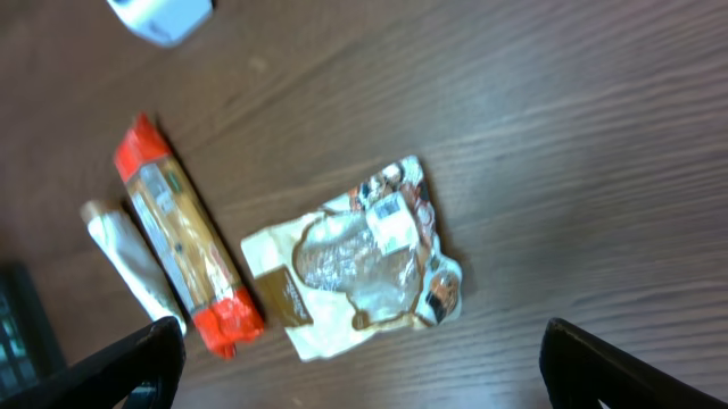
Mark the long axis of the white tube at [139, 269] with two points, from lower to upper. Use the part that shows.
[182, 335] and [93, 199]

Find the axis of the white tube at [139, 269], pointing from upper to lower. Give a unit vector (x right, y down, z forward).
[0.62, 0.78, -0.13]

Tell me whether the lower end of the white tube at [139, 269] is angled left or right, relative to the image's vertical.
right

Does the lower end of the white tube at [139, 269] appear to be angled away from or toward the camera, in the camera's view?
toward the camera

